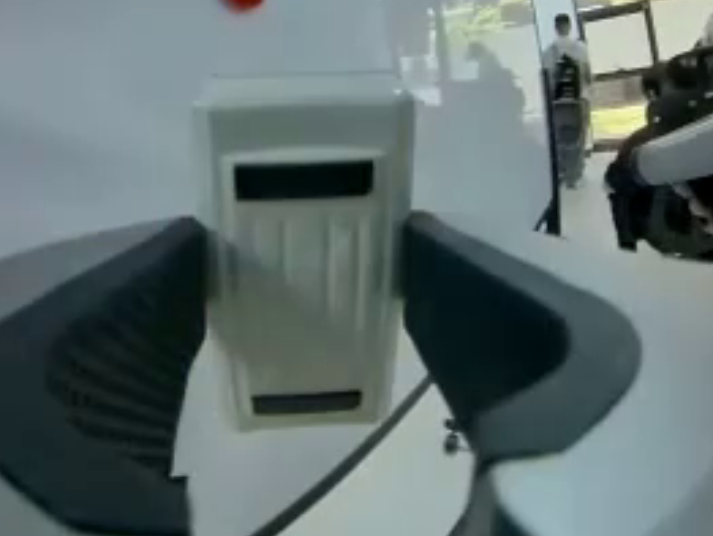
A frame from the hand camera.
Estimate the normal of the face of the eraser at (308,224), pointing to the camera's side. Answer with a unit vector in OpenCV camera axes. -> [0.17, 0.56, -0.81]
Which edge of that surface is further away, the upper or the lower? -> lower
